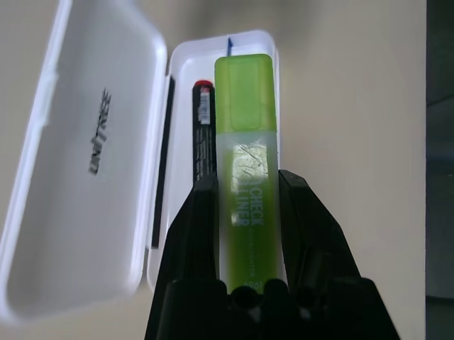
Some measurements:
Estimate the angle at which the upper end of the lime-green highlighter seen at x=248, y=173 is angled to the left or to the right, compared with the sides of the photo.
left by 1°
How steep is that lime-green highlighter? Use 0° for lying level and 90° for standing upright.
9°
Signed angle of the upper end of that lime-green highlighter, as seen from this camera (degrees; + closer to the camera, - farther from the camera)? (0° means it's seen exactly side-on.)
-8
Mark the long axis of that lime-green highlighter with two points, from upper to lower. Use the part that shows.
x=247, y=55 and x=249, y=292
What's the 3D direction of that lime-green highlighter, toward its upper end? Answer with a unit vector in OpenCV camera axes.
x=0.00, y=-0.99, z=0.12
